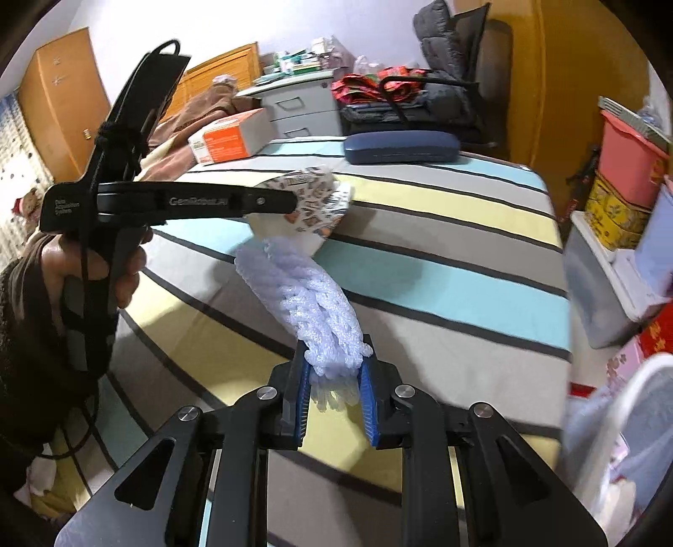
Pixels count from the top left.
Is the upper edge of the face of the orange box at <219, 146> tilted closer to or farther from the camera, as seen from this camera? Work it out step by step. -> Normal (right, down, forward): (-0.29, 0.74, -0.60)
Result: closer to the camera
